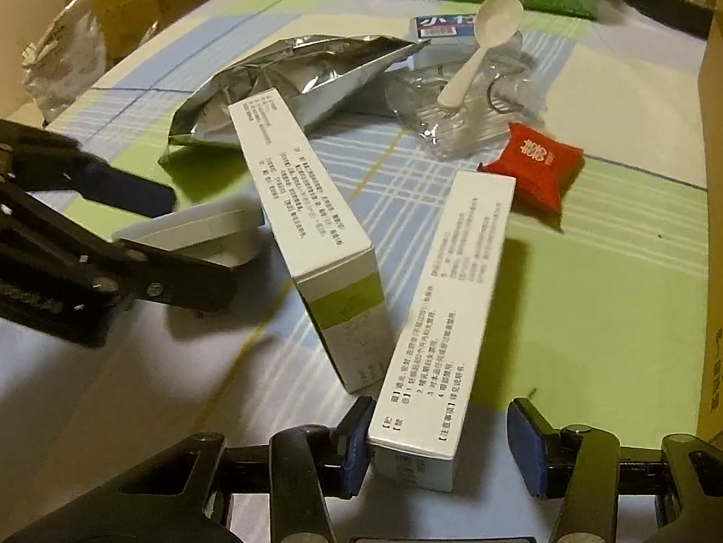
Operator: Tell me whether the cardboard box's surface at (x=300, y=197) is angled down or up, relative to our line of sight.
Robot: up
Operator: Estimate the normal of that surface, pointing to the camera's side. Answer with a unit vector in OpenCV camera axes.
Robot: x=-0.16, y=-0.65, z=-0.75
